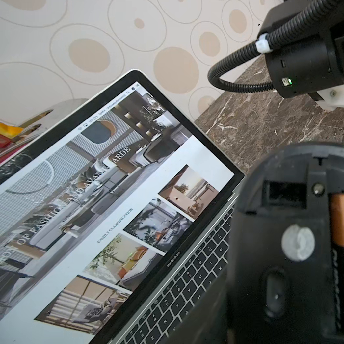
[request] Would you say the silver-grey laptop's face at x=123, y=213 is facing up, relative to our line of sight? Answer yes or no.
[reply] no
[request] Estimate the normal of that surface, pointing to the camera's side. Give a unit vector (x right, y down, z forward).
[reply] [0.14, 0.21, -0.97]
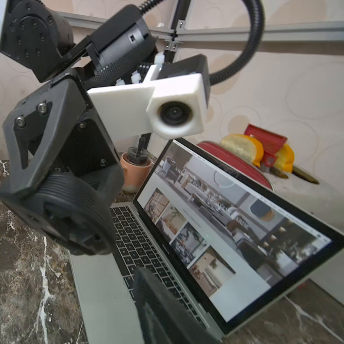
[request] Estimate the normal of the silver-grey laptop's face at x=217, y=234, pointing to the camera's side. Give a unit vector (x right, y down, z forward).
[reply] [-0.64, -0.18, -0.75]
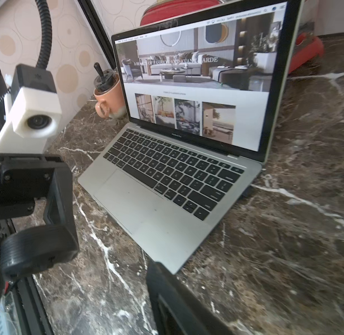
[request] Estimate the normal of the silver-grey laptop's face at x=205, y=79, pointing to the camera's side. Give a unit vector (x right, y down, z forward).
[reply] [-0.63, 0.55, -0.55]
